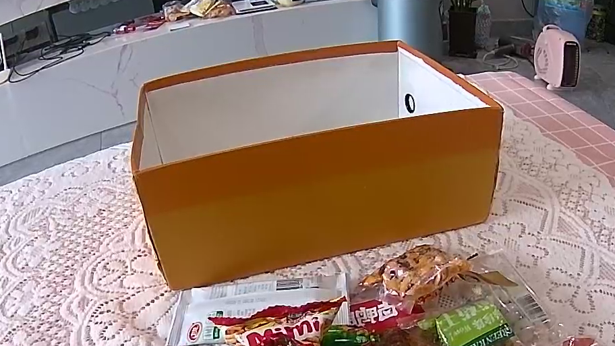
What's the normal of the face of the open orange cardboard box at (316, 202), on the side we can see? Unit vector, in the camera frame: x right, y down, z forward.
x=0.25, y=0.47, z=-0.85
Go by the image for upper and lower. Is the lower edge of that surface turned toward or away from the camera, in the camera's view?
away
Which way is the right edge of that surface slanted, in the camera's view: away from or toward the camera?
away
